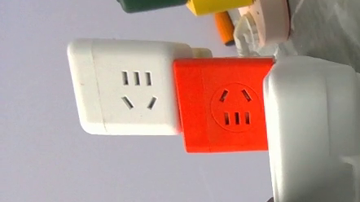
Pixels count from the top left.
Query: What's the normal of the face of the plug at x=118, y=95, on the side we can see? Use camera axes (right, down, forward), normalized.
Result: [-0.25, 0.08, -0.96]
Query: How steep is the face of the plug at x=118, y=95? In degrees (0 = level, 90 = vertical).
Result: 74°
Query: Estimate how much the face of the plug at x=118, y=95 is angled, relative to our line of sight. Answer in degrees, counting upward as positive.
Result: -5
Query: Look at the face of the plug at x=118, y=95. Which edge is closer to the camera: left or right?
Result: right
